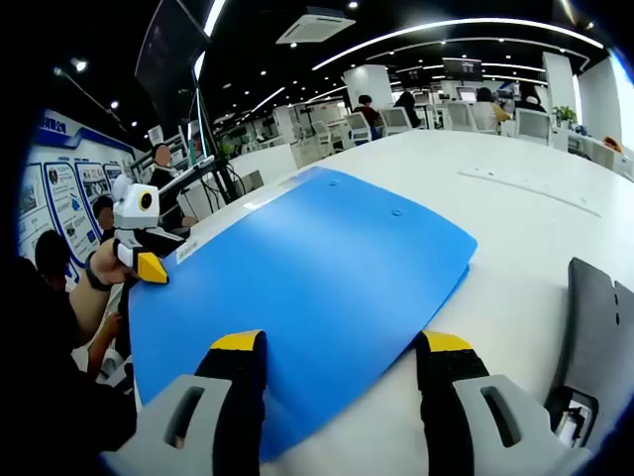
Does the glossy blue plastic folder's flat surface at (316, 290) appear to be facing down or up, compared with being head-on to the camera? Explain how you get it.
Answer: Normal (right, down, forward): x=-0.19, y=-0.70, z=-0.69
Result: Up
